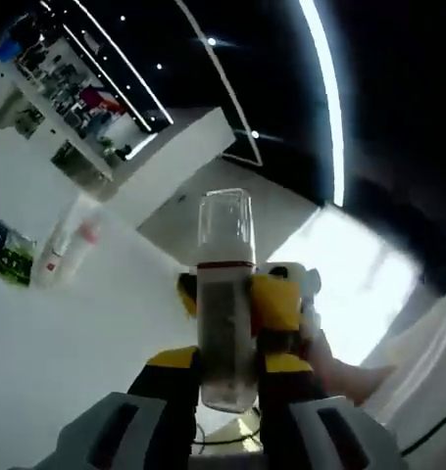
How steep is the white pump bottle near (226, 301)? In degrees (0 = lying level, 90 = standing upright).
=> 43 degrees.
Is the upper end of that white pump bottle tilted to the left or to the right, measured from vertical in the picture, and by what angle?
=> 1 degree left.
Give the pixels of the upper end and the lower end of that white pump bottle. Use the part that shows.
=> (225, 188) and (228, 413)
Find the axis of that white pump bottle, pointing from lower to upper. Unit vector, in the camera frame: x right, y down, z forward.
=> (-0.01, -0.96, 0.30)
